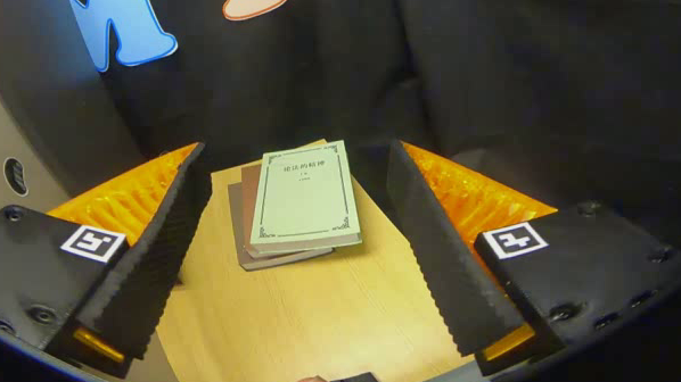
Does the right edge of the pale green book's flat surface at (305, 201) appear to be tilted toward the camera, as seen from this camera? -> yes
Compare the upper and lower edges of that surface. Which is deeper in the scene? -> the upper edge
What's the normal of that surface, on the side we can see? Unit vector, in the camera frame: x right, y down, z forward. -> x=-0.27, y=-0.61, z=-0.74
